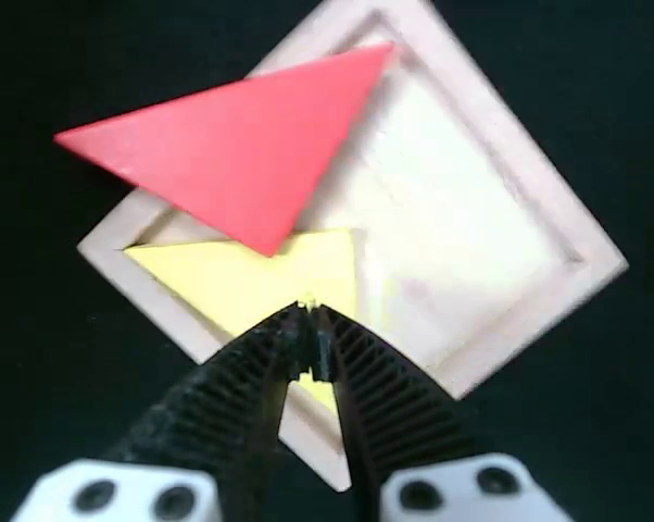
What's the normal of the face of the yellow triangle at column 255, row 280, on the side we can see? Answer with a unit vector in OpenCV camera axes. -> [0.04, 0.24, -0.97]
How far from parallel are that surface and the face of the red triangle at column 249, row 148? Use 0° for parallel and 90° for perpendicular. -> 4 deg
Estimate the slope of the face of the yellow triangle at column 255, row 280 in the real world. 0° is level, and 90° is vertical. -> 2 deg
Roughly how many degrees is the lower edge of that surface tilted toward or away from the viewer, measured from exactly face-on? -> 16 deg away
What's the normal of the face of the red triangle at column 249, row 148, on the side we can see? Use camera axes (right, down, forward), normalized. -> [0.10, 0.27, -0.96]
